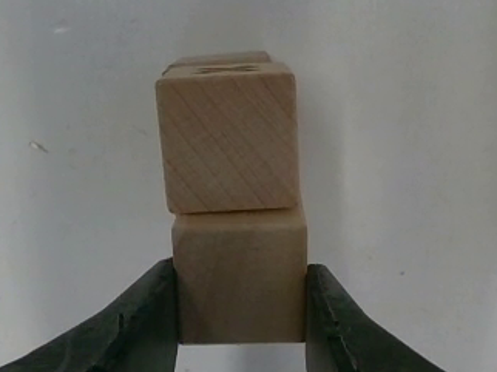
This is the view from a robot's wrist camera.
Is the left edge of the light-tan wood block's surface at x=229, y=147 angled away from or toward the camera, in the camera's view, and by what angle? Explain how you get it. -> Normal (right, down, forward): x=-0.02, y=0.25, z=-0.97
Result: away from the camera by 3 degrees
